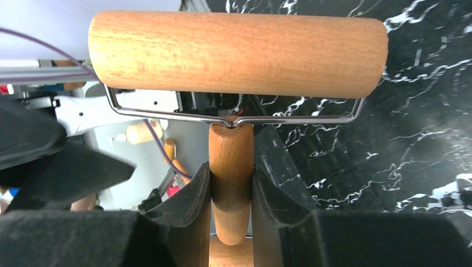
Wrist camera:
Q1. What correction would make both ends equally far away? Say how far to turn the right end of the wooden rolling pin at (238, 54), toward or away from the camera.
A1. turn it away from the camera by 3 deg

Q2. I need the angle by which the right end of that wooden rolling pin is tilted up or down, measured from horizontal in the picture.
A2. down by 2 deg

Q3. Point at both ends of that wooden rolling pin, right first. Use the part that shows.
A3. (385, 62) and (89, 49)

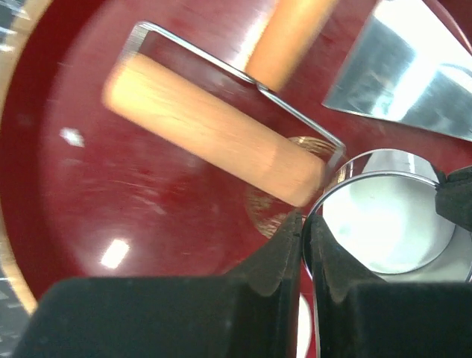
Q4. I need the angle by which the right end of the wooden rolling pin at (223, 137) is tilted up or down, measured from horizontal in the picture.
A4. down by 30 deg

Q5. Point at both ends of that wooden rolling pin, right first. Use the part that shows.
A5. (317, 190) and (111, 72)

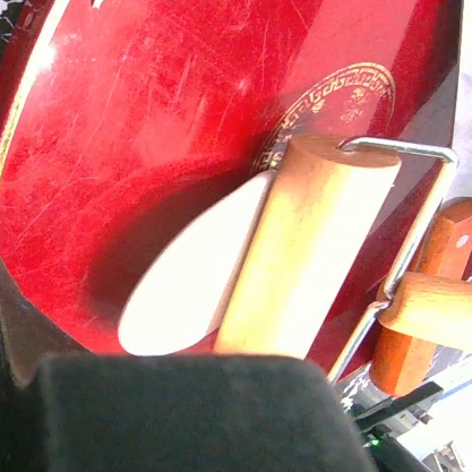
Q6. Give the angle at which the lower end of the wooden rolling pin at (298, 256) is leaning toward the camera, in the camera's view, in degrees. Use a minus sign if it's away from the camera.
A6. -27

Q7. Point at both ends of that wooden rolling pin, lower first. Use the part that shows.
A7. (252, 368) and (346, 138)

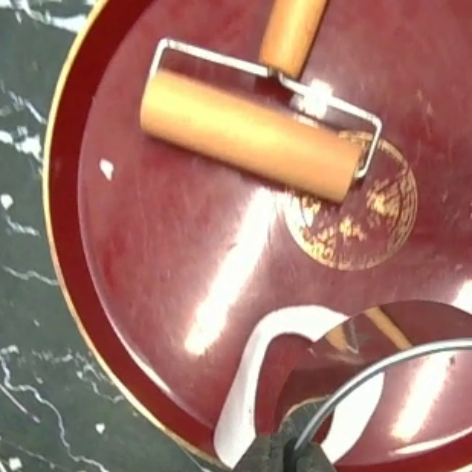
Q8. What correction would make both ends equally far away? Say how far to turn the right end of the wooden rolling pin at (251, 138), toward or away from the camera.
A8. turn it away from the camera by 5 deg

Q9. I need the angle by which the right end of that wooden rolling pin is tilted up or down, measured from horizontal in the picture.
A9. down by 20 deg

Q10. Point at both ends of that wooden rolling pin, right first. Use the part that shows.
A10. (354, 176) and (143, 97)

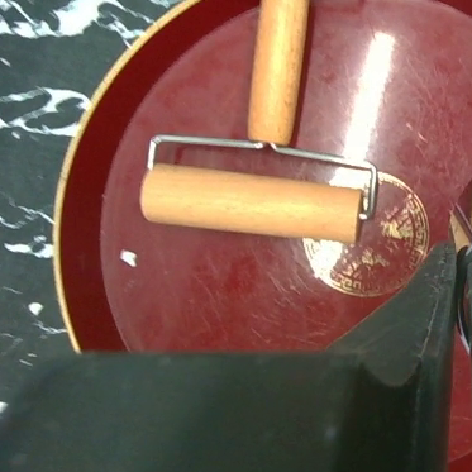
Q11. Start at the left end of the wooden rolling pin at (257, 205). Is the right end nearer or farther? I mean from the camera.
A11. nearer

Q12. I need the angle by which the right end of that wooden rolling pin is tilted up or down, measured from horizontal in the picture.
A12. down by 8 deg

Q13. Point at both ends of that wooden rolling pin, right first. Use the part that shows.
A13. (359, 220) and (141, 189)

